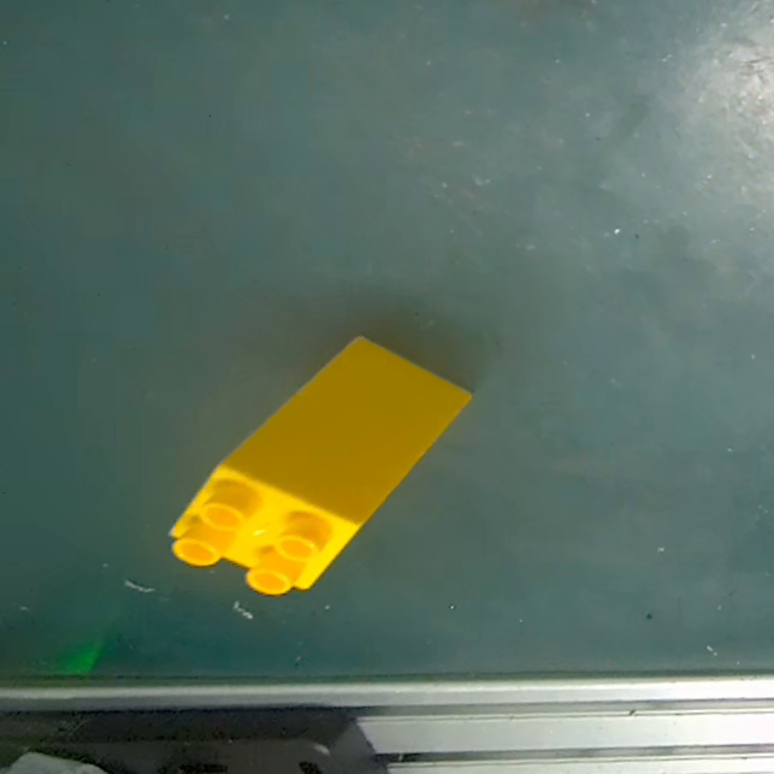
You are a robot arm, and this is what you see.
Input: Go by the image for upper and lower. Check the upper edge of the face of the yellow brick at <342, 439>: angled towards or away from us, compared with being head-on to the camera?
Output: Away from us.
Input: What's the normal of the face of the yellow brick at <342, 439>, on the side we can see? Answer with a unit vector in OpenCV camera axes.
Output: (0.26, -0.46, -0.85)
